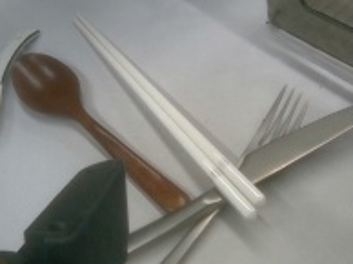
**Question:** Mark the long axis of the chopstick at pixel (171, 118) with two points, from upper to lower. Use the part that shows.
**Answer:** (75, 18) and (260, 211)

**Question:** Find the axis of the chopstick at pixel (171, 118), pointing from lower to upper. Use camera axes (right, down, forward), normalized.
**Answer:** (-0.50, -0.53, 0.68)

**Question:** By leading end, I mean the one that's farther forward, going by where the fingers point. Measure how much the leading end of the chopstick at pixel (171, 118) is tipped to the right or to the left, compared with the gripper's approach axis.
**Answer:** 36° left

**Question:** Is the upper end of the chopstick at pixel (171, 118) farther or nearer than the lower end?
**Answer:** farther

